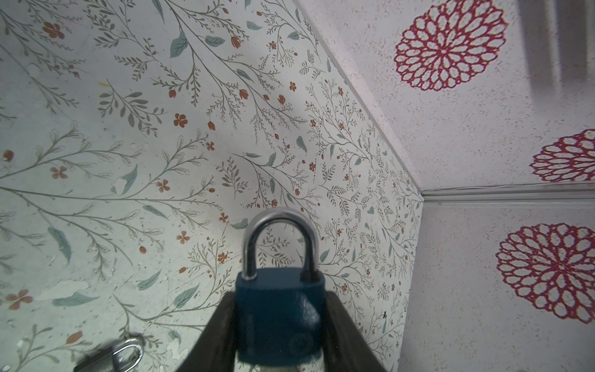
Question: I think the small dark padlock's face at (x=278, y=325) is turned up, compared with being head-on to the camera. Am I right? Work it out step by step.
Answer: Normal (right, down, forward): [0.13, 0.16, -0.98]
Result: no

